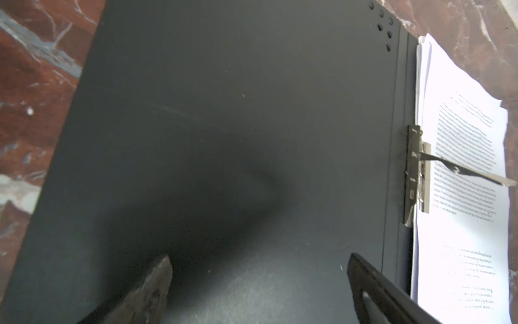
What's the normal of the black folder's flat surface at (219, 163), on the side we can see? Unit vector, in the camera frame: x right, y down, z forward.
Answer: [0.39, -0.08, -0.92]
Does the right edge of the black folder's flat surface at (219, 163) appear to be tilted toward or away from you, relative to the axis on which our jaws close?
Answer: away
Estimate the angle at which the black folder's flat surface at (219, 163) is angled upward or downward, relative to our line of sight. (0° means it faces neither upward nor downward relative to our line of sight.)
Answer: 4° up
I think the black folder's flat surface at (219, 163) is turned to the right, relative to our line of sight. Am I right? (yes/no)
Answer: yes
